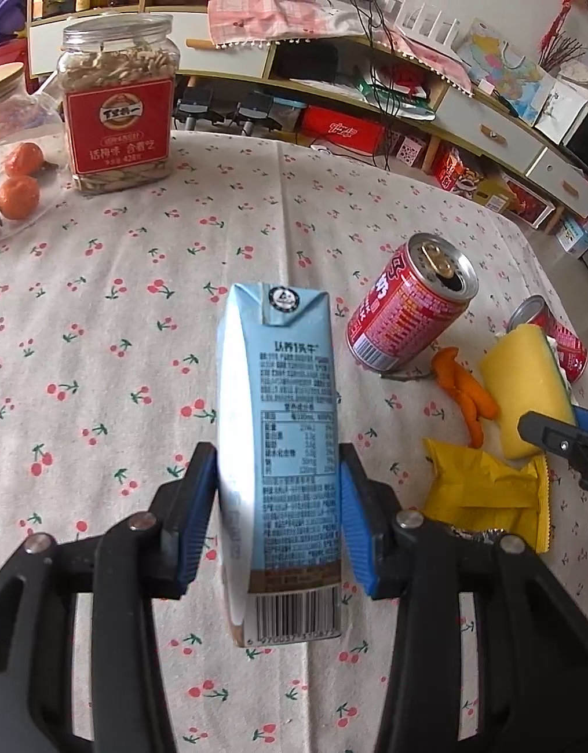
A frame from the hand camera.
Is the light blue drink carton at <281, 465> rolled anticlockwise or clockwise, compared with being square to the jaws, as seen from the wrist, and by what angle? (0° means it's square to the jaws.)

2° anticlockwise

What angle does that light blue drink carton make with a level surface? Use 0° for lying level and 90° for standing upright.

10°

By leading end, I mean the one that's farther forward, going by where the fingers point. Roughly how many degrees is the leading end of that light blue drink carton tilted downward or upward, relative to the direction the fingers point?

57° up

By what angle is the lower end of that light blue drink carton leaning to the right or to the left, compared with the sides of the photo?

2° right

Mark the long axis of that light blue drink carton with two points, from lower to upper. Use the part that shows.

<286, 646> and <276, 282>

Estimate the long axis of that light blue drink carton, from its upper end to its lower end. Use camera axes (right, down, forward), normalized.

x=0.04, y=0.96, z=-0.27

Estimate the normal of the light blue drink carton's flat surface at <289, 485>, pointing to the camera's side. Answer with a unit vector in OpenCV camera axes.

x=0.28, y=-0.27, z=-0.92

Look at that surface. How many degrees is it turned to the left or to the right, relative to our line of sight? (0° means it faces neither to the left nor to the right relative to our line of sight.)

16° right

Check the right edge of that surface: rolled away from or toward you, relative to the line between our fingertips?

away

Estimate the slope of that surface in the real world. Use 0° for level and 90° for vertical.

10°

